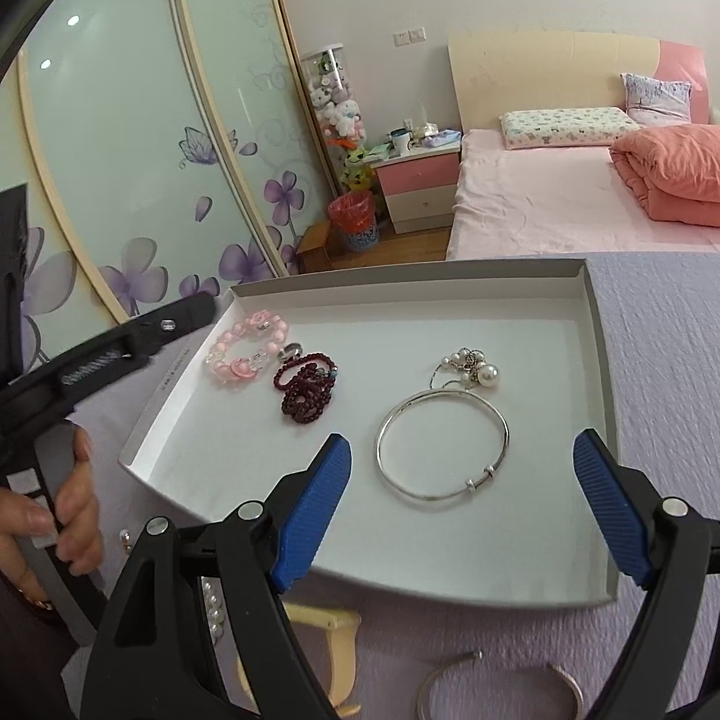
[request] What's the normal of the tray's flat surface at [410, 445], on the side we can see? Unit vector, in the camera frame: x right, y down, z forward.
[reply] [-0.37, -0.65, -0.67]
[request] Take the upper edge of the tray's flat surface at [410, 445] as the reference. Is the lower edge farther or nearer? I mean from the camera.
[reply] nearer
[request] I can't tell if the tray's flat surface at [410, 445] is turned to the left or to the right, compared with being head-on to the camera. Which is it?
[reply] left
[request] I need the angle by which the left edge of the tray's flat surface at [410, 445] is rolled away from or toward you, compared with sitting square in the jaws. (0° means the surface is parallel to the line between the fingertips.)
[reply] away by 10 degrees
